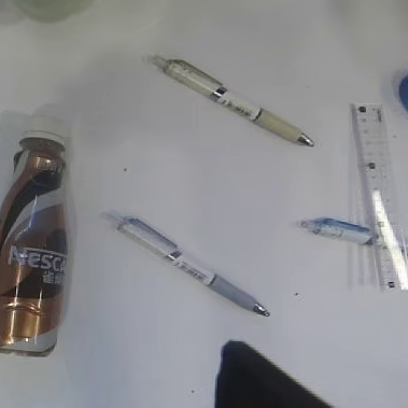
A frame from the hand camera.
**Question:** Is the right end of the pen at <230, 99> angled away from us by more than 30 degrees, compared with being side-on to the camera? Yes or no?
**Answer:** no

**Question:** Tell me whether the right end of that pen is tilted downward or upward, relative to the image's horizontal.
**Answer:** down

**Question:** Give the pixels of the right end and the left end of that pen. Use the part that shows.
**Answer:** <313, 146> and <152, 55>

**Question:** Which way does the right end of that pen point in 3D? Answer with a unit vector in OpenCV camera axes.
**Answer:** [0.83, 0.48, 0.28]

